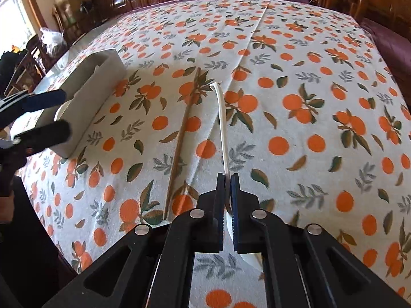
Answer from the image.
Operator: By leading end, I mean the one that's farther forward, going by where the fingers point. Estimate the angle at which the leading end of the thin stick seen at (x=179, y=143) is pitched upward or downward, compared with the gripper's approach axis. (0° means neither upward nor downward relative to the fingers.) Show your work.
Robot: Ends: upper (x=200, y=67); lower (x=165, y=219)
Axis, lower to upper (right, down, forward): x=0.13, y=-0.90, z=0.43
Fingers: x=0.12, y=-0.35, z=0.93
Result: 43 degrees upward.
